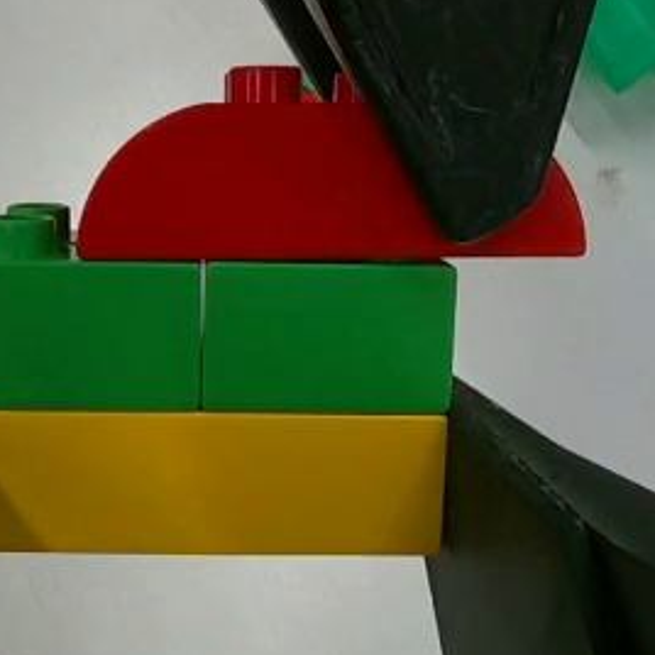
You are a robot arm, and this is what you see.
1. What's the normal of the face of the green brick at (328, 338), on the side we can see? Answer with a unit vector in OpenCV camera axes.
[0.15, 0.18, -0.97]
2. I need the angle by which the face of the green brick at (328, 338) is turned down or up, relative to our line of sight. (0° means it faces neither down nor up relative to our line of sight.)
down by 11 degrees
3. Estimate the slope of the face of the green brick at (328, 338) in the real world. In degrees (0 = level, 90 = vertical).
31 degrees
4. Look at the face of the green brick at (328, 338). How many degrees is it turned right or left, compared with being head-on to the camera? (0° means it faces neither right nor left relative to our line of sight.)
right by 9 degrees
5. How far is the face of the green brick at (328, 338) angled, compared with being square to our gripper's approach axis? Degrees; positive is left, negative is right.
-3
